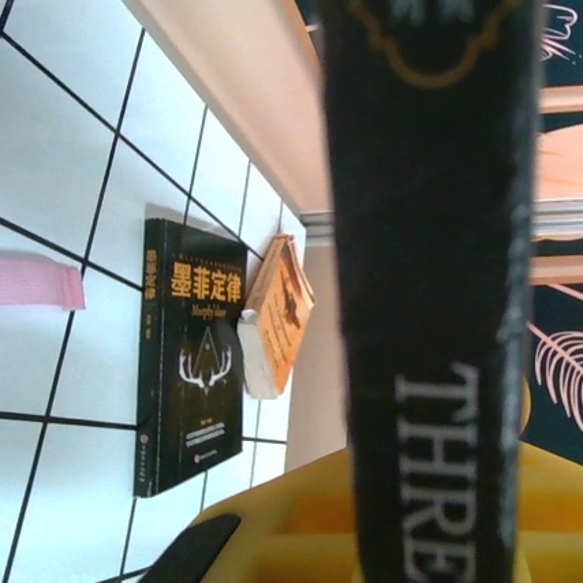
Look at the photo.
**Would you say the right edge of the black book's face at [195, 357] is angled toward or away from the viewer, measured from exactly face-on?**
away from the viewer

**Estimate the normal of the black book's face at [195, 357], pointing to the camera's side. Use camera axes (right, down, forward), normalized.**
(0.93, -0.03, -0.36)

